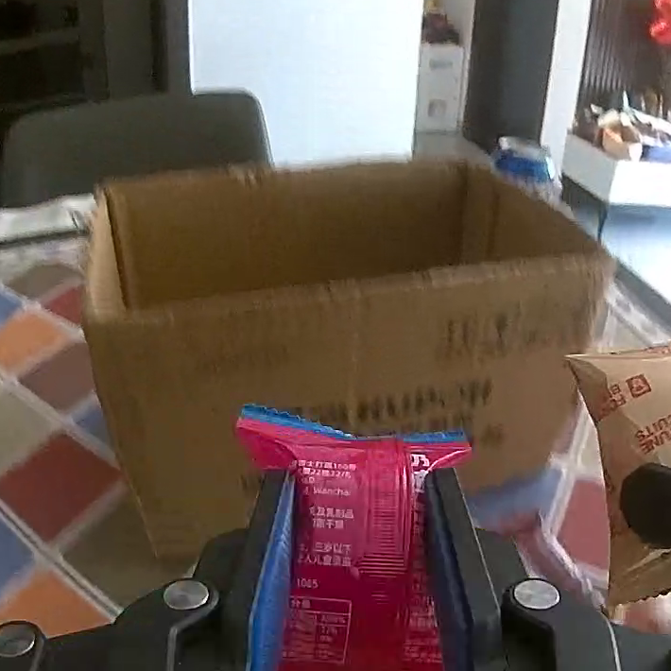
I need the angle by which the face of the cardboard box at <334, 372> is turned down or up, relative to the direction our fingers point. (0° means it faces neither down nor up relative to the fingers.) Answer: 22 deg down
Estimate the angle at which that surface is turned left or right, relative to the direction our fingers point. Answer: 19 deg right
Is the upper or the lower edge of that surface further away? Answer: the lower edge
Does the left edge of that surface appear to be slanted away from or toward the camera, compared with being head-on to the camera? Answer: toward the camera
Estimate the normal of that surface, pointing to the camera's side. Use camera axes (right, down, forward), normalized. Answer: x=0.27, y=0.57, z=-0.77
